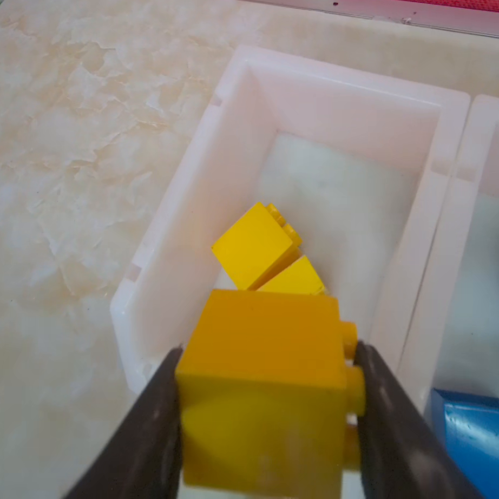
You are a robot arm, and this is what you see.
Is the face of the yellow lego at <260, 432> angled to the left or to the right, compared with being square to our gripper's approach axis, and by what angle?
6° left
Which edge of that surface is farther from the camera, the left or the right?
left
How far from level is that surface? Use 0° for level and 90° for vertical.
32°
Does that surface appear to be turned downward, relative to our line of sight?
yes
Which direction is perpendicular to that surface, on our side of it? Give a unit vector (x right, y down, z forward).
(-0.14, 0.36, -0.92)
